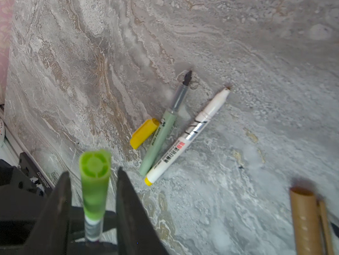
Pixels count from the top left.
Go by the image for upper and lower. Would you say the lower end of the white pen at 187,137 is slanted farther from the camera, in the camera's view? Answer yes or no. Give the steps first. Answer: Ends: lower 146,184; upper 229,88
Axis, upper to lower (right, down, forward): x=-0.57, y=0.68, z=0.46
Result: yes
